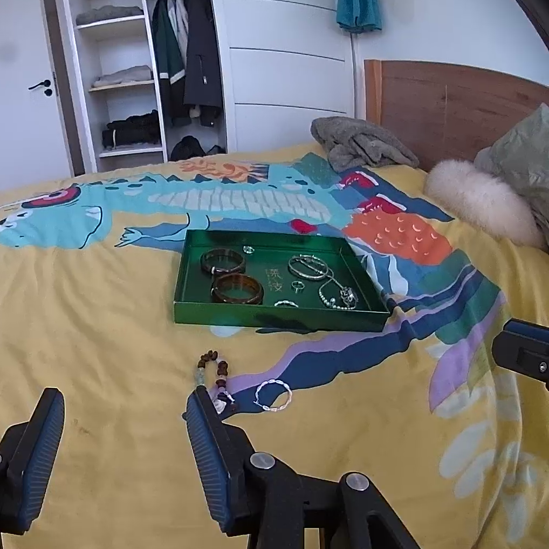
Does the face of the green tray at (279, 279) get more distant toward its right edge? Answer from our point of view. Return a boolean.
true
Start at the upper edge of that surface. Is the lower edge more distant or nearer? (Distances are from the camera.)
nearer
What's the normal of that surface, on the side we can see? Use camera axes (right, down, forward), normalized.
[0.13, -0.84, -0.52]
